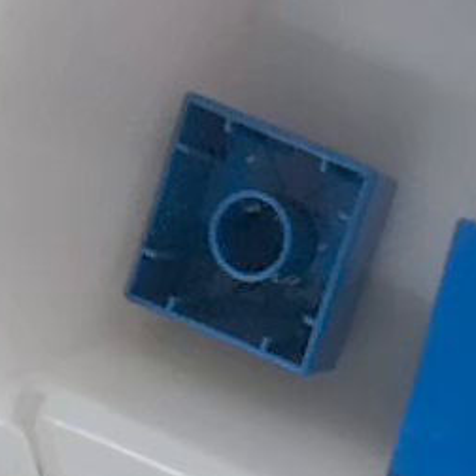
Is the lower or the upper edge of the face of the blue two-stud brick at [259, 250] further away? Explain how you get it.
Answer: Normal (right, down, forward): [-0.18, -0.19, -0.96]
Result: the upper edge
